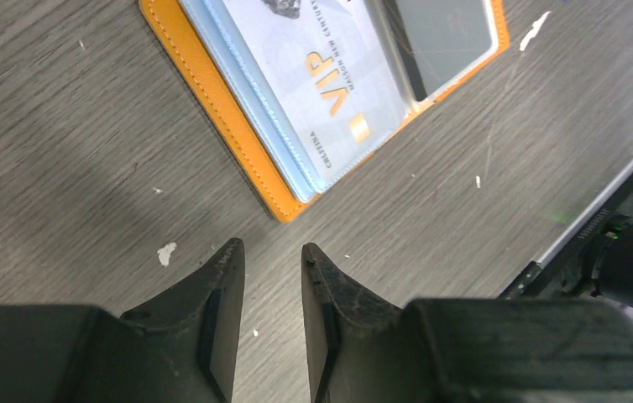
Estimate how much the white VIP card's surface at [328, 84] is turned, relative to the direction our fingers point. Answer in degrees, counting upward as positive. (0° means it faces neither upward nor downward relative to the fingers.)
35
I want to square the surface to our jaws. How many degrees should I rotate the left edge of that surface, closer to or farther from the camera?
turn it 23 degrees farther from the camera
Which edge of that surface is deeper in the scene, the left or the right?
right
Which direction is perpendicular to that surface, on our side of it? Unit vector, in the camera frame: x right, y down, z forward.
(0.48, 0.24, -0.85)
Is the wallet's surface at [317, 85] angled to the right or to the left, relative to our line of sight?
right
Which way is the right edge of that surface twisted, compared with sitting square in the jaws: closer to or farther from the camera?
farther
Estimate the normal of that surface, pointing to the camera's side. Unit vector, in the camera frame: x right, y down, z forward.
(0.48, 0.23, -0.85)
